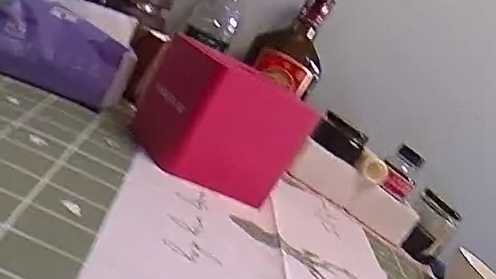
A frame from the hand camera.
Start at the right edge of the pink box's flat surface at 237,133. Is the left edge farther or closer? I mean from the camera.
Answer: closer
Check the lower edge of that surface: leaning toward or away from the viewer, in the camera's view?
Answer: away from the viewer
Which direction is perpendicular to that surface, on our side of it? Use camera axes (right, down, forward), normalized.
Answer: x=0.40, y=0.38, z=-0.84
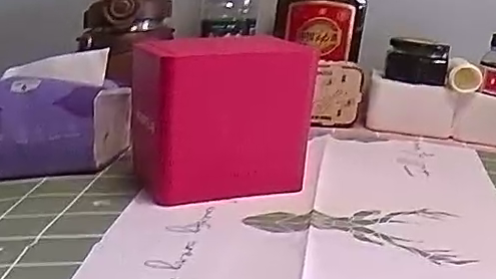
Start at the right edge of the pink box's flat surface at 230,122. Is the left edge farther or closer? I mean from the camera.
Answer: closer
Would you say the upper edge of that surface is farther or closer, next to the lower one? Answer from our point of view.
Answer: closer
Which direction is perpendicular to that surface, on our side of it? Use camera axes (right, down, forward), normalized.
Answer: x=0.30, y=0.20, z=-0.93
